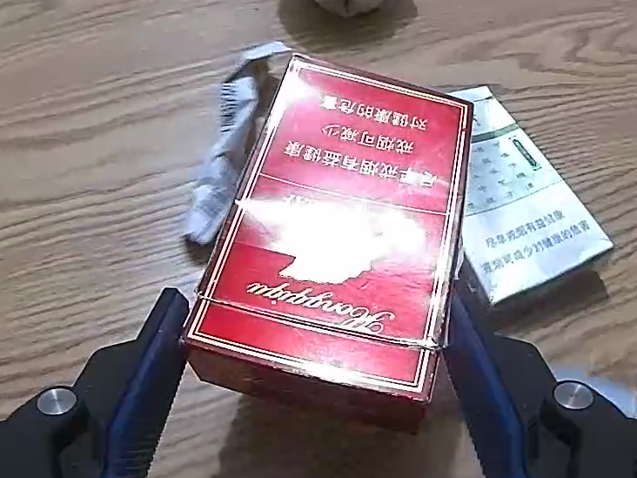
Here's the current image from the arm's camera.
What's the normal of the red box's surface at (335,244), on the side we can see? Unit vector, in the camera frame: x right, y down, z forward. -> x=0.03, y=-0.43, z=-0.90
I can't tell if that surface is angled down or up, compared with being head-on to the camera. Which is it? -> Up.
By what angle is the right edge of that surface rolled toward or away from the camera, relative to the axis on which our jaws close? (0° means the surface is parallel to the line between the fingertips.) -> 0 deg.
